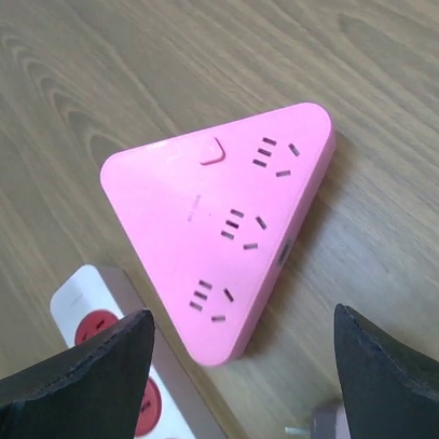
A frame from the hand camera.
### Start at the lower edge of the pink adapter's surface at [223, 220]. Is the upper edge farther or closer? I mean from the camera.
Farther

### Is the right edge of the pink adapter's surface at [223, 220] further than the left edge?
No

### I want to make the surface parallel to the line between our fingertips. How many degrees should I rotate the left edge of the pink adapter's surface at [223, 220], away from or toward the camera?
Turn it 13° toward the camera

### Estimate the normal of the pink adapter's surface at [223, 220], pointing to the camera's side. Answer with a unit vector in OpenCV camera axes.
(-0.32, -0.15, -0.93)

